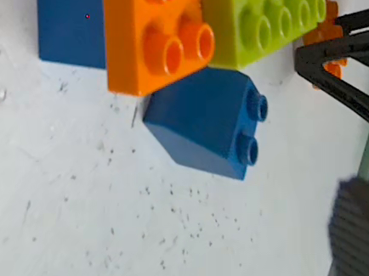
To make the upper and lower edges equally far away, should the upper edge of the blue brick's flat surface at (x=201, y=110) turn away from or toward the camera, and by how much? turn it 8 deg toward the camera
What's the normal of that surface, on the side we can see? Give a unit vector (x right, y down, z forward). [-0.02, -0.10, -0.99]
